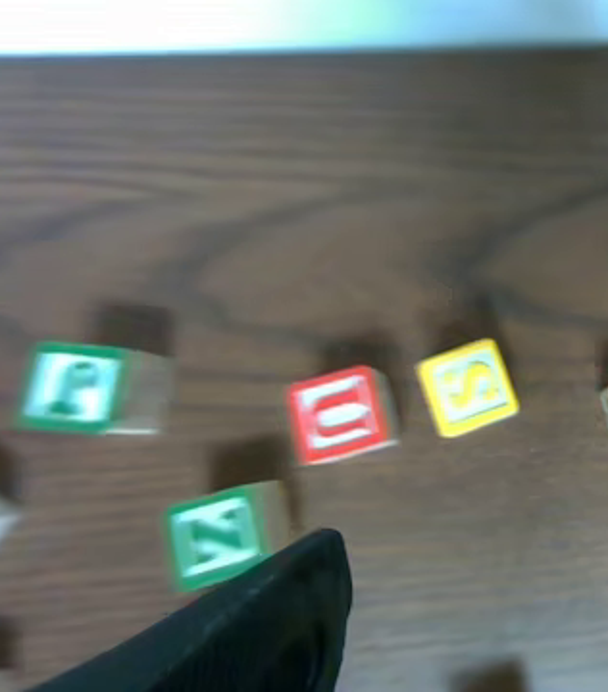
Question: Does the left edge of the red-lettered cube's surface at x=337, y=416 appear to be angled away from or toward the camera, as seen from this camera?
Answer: away from the camera

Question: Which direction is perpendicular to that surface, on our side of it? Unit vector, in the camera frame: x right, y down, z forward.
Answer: (-0.30, -0.15, -0.94)

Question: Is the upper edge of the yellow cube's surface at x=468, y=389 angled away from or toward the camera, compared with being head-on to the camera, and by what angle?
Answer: 4° away from the camera

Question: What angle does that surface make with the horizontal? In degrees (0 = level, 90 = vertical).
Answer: 1°

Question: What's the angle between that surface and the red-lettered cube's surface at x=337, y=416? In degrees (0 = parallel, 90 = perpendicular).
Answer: 1°

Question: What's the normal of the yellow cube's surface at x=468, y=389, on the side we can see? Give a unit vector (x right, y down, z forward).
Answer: (-0.30, -0.13, -0.95)

